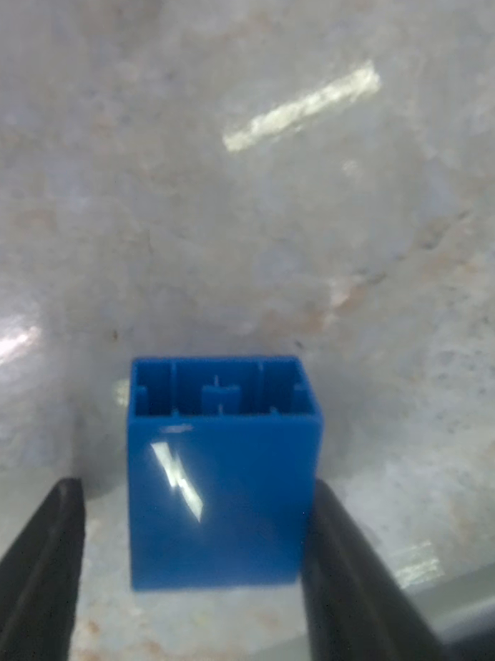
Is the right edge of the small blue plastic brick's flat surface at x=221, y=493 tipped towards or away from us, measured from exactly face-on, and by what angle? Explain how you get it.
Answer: Normal (right, down, forward): (0.15, 0.46, -0.88)
Result: 7 degrees away from us
